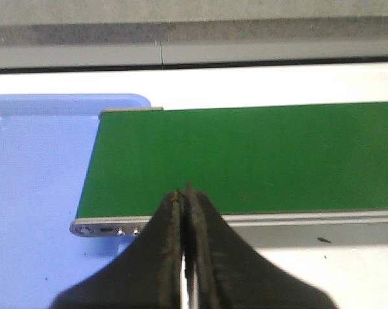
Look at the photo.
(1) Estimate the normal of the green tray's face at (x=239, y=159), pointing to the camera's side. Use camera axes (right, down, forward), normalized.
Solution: [0.00, -0.65, -0.76]
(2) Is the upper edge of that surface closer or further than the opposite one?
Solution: Further.
